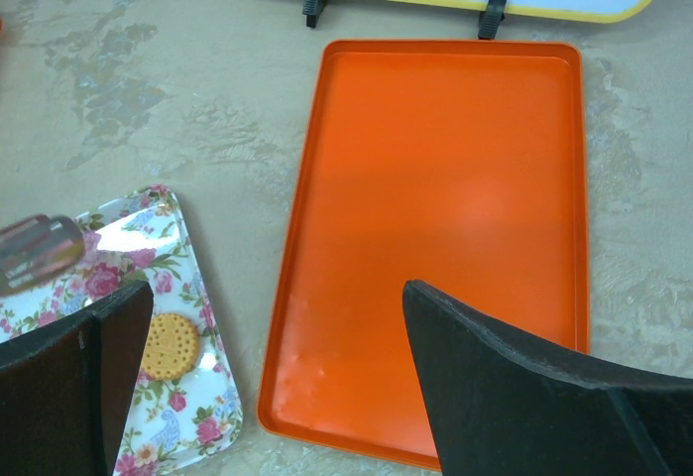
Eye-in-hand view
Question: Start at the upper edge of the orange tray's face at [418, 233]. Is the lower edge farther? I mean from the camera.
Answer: No

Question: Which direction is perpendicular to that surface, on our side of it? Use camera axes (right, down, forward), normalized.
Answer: (-0.04, -0.32, -0.95)

